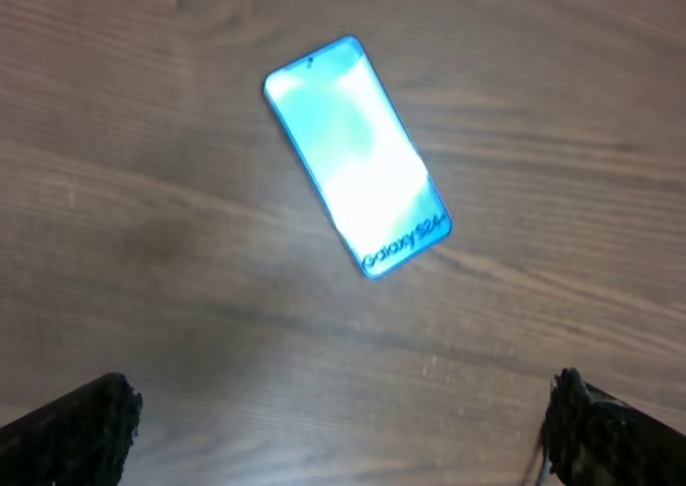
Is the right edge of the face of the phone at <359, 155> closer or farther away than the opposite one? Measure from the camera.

farther away

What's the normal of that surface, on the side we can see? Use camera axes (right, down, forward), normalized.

(0.17, 0.06, -0.98)

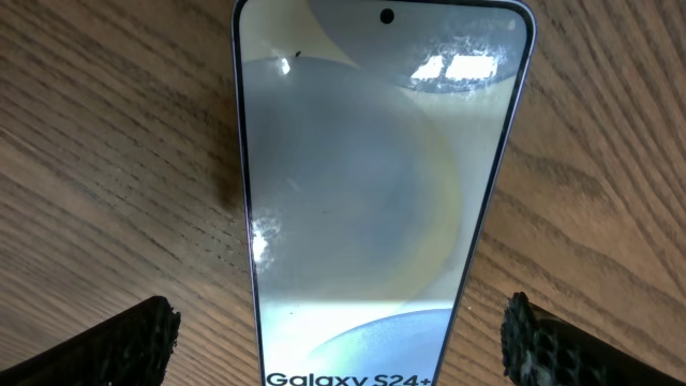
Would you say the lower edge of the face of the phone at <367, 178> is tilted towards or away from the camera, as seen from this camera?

away from the camera

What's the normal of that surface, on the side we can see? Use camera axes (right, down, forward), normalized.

(0.01, 0.47, -0.88)

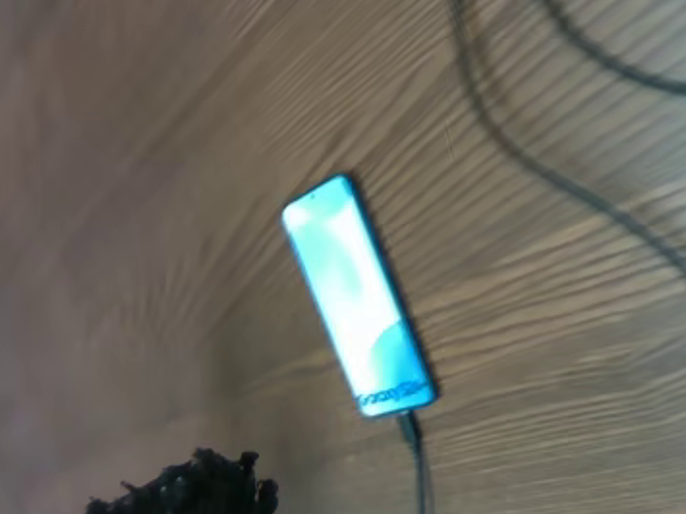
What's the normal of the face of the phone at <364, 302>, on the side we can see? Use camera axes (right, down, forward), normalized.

(-0.75, 0.23, -0.63)

